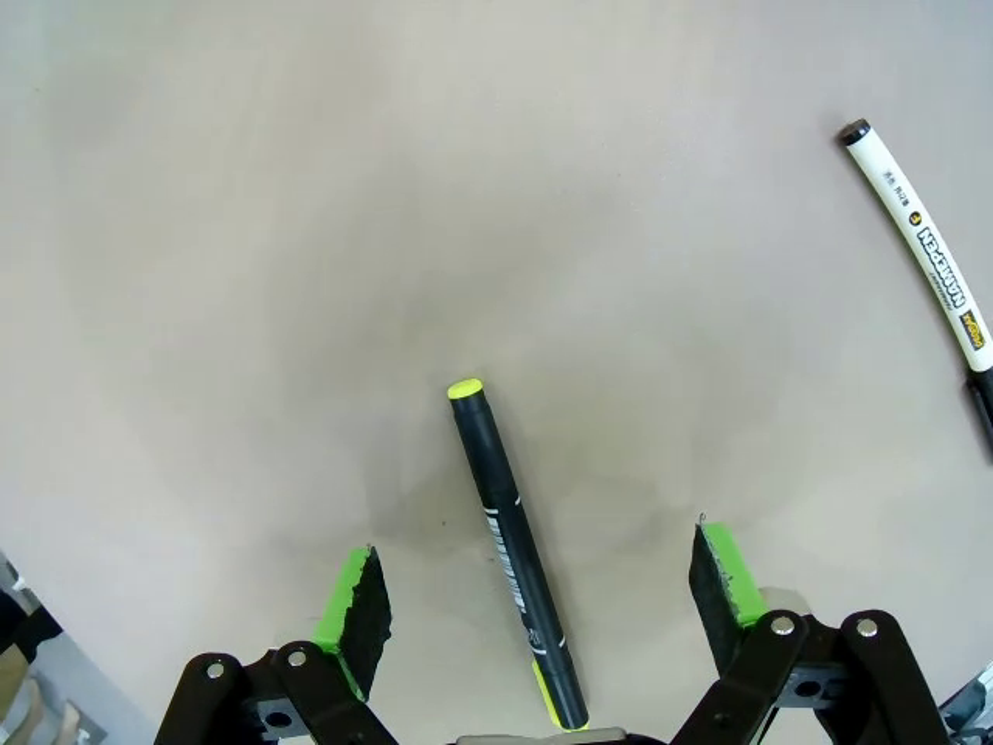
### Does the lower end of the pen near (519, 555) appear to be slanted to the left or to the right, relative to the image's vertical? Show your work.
Ends: lower (576, 730); upper (464, 380)
Result: to the right

